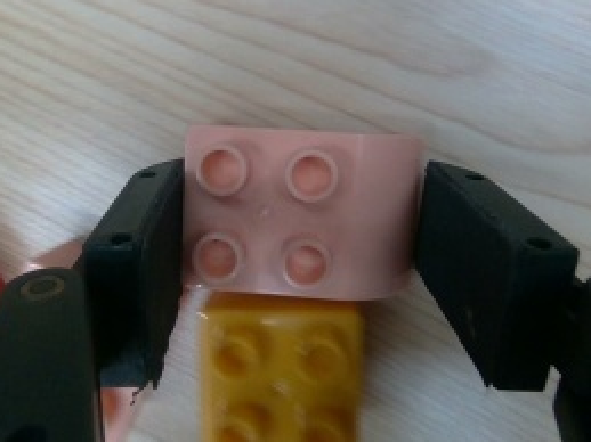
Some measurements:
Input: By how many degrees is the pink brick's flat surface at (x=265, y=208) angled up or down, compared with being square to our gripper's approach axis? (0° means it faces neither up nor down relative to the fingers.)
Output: 13° up
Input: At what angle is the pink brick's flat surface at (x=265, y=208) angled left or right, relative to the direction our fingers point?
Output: 7° left
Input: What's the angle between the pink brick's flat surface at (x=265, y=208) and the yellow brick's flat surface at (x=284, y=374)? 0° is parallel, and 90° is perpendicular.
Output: 7°
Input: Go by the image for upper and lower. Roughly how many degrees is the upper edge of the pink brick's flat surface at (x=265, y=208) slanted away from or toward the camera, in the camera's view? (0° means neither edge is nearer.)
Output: 9° toward
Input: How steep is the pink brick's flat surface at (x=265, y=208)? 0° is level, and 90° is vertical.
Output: 2°
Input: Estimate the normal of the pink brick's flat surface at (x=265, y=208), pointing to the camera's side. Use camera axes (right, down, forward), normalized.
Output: x=-0.03, y=0.17, z=-0.98
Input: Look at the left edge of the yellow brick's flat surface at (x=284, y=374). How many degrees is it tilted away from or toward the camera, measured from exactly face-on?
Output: 0°
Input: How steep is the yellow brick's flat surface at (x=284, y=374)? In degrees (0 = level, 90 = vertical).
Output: 7°
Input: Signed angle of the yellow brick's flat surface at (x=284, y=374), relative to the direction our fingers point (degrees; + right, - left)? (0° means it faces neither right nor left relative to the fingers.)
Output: -3
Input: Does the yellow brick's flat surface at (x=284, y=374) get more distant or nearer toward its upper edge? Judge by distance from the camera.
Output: Nearer
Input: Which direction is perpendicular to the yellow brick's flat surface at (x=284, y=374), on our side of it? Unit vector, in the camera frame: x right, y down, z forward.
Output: x=0.03, y=0.08, z=-1.00
